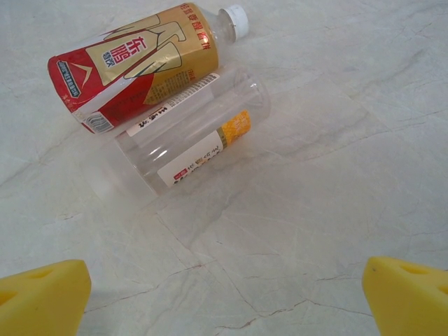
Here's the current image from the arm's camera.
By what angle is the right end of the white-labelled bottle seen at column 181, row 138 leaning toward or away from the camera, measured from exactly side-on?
away from the camera by 8°
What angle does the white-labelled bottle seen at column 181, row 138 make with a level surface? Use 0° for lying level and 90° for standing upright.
1°
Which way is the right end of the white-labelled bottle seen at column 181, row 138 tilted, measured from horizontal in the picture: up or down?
up
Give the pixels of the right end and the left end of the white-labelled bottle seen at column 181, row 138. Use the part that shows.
column 261, row 81 and column 99, row 196
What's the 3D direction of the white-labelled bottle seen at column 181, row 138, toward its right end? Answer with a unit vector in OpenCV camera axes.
[0.78, -0.59, 0.19]
